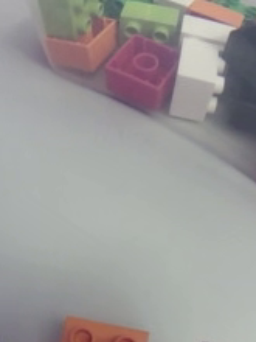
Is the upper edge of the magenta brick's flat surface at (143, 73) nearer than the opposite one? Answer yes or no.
Yes.

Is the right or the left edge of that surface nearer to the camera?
Right.

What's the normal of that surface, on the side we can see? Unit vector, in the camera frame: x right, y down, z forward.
x=-0.56, y=0.74, z=-0.38

